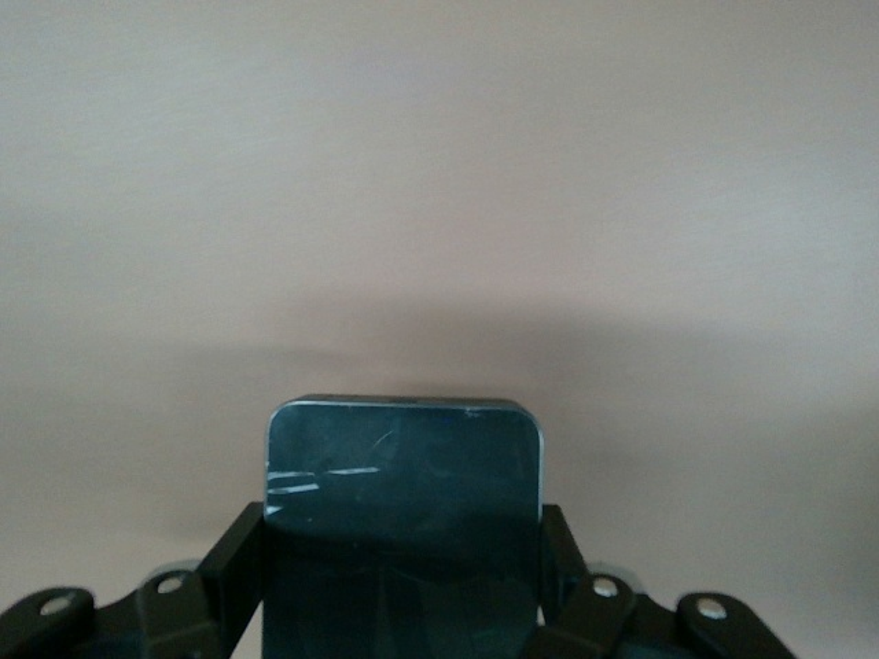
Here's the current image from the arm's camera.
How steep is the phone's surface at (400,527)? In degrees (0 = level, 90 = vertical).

12 degrees.

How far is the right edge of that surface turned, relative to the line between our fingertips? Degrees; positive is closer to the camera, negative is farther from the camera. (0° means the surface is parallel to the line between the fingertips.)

0

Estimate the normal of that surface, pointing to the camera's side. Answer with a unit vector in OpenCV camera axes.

(-0.01, -0.03, -1.00)

